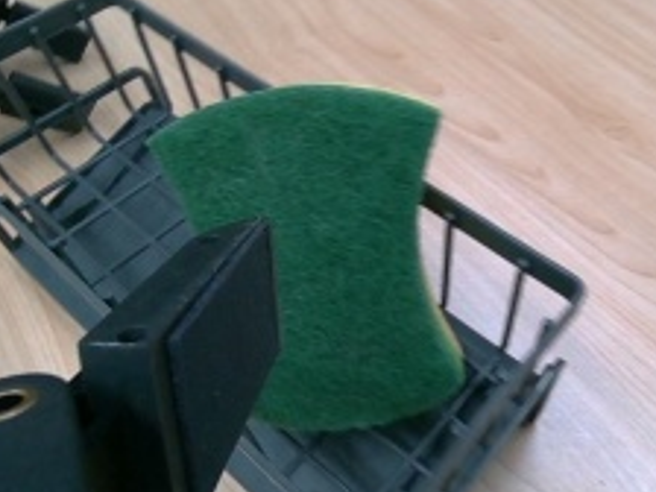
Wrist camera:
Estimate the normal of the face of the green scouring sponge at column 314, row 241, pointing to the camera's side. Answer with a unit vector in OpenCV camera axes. x=-0.25, y=0.32, z=-0.91
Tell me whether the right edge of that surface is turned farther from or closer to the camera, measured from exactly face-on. closer
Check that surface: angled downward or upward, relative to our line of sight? down
